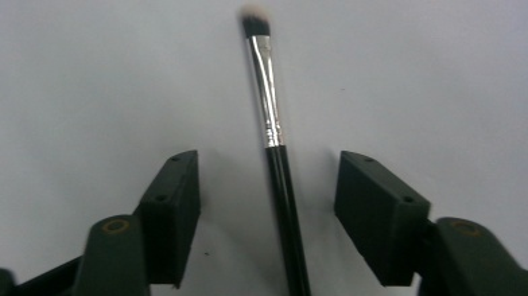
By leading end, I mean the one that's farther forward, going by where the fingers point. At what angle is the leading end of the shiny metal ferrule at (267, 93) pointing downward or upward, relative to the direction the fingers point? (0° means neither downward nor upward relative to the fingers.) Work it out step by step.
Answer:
Ends: upper (258, 35); lower (275, 146)
Axis, lower to upper (right, down, forward): [-0.15, -0.99, 0.05]
Fingers: [-0.08, -0.26, 0.96]
Result: 71 deg up
